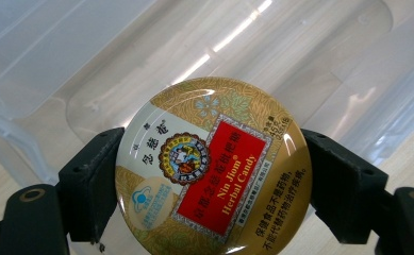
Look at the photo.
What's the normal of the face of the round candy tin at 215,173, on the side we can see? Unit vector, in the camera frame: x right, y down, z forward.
[0.07, -0.05, -1.00]
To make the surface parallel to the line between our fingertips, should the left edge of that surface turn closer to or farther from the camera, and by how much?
Turn it closer to the camera by 1 degree.
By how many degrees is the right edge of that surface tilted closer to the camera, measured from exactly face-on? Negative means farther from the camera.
-6
